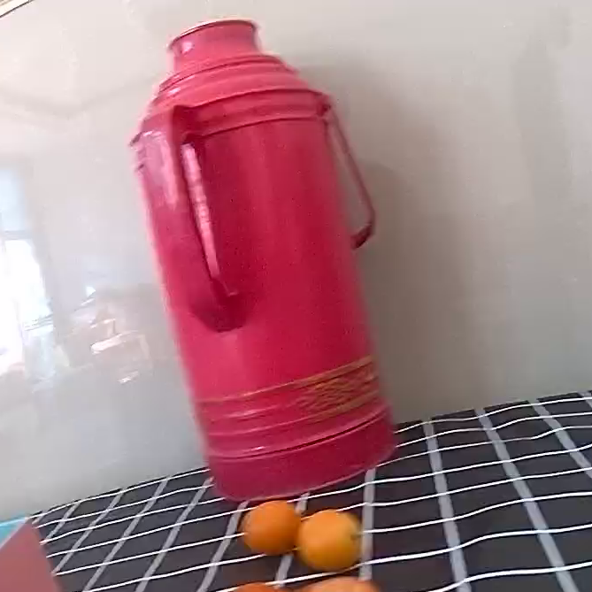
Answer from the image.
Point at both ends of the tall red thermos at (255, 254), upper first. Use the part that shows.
(219, 20) and (303, 493)
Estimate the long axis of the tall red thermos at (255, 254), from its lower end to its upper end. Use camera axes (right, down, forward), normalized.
x=-0.19, y=-0.98, z=-0.06
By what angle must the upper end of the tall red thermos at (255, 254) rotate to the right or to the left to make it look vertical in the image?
turn it 10° right
